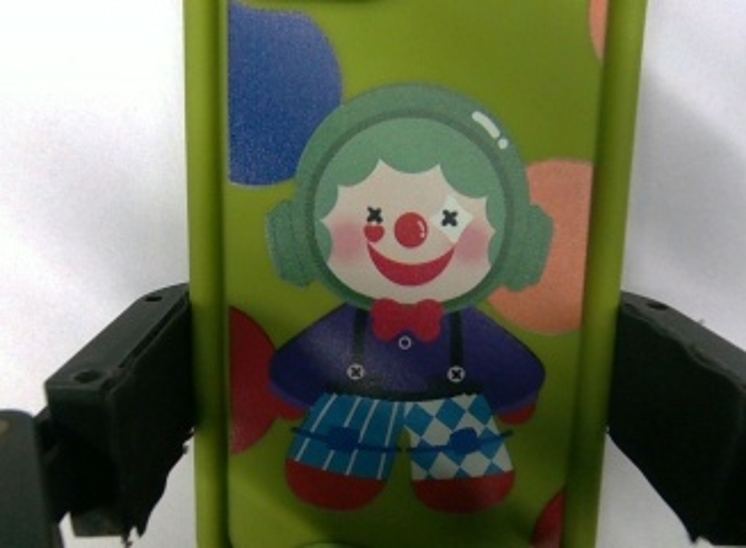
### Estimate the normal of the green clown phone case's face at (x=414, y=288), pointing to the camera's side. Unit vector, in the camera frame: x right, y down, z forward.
x=0.05, y=0.14, z=-0.99

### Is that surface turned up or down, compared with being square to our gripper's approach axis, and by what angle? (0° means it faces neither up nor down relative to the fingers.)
Up by 9 degrees

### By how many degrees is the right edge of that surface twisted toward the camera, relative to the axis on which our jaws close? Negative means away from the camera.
1

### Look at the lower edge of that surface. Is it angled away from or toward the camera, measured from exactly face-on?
Away

